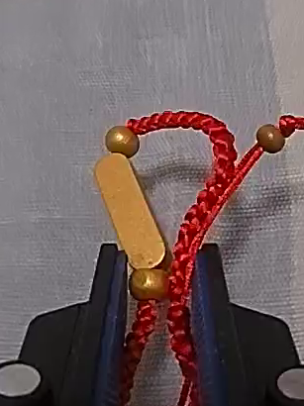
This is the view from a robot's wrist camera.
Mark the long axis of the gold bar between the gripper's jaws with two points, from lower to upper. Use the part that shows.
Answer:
<151, 269> and <108, 153>
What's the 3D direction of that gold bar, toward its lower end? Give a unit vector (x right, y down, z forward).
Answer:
[0.31, 0.76, -0.57]
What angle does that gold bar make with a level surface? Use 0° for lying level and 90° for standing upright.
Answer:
9°.
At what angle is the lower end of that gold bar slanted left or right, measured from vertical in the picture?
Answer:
Right by 21°.
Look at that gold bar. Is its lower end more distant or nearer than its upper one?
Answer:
Nearer.
